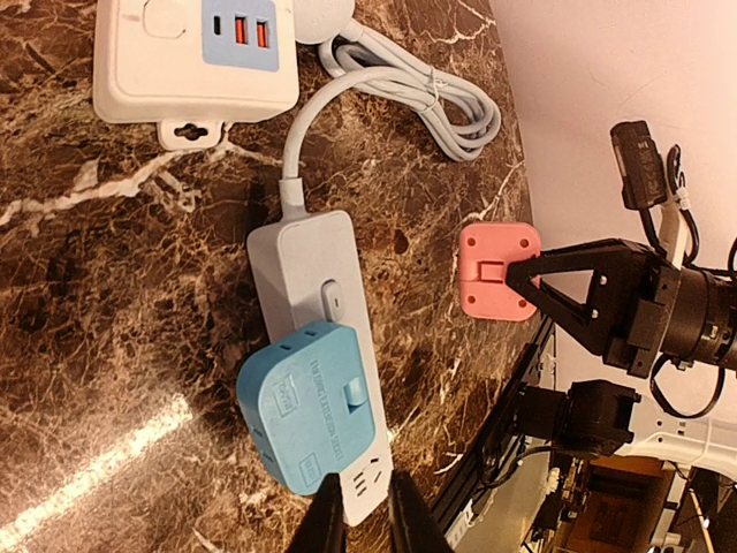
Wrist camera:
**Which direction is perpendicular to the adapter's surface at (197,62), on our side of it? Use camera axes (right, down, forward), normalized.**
(0.77, 0.07, -0.64)

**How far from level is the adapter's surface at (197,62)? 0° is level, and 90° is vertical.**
1°

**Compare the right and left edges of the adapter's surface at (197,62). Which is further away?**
Right

